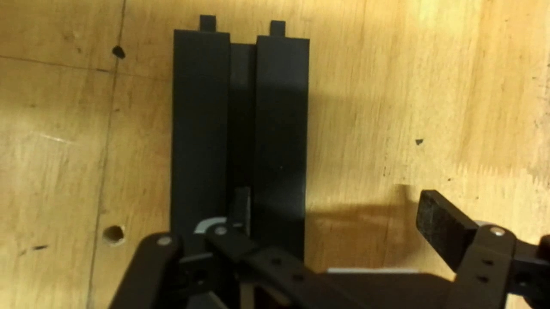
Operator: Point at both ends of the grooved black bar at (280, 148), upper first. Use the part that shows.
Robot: (283, 36) and (278, 258)
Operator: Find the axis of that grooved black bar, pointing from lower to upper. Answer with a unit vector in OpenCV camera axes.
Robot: [0.03, -1.00, -0.01]
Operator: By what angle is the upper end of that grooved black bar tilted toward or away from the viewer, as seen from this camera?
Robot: 0°
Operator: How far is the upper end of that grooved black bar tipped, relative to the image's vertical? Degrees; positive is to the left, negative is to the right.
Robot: -2
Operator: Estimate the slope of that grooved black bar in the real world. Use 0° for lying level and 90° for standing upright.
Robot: 1°
